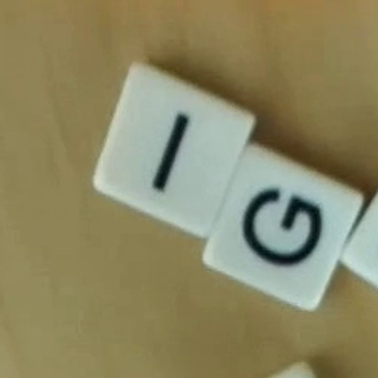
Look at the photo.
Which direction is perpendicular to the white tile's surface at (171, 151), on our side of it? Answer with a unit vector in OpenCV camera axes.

(-0.11, 0.07, -0.99)

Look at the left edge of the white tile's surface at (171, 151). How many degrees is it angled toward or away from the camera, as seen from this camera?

Away by 7 degrees.

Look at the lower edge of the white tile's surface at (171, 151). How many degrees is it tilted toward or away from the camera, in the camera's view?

Away by 2 degrees.

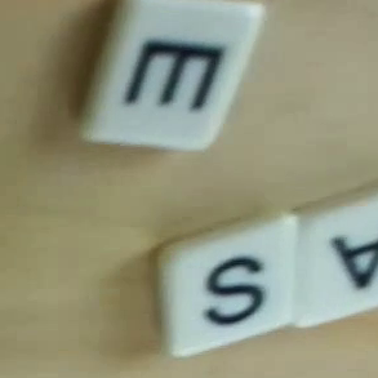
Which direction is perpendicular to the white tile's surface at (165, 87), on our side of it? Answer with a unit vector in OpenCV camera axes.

(0.44, 0.35, -0.83)

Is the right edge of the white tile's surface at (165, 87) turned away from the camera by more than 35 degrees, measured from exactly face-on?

No.

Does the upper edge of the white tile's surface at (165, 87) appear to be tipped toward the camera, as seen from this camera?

Yes.

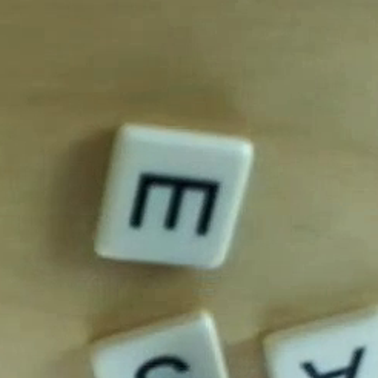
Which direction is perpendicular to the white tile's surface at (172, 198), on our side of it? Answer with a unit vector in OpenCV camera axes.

(0.21, 0.37, -0.90)

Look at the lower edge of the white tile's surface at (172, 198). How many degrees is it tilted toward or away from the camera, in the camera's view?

Away by 23 degrees.

